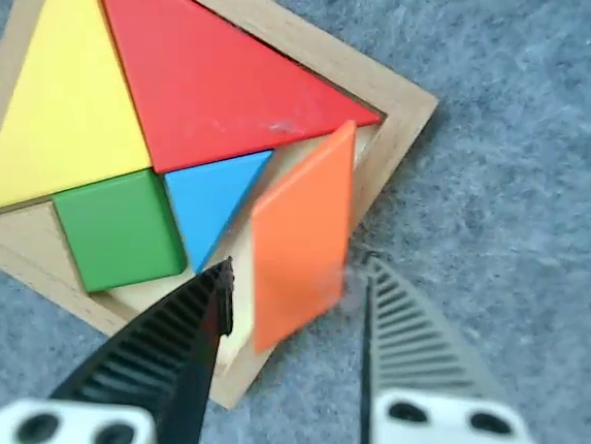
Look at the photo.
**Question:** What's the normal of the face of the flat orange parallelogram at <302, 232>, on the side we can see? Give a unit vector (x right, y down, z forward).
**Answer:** (-0.08, 0.33, -0.94)

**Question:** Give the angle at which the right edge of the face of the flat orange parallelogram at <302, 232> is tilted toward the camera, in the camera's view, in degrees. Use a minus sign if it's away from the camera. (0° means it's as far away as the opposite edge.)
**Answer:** 4

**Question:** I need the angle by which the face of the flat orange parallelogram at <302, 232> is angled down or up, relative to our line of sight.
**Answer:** 21 degrees down

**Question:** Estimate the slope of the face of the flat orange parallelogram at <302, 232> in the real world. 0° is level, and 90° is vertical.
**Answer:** 2 degrees

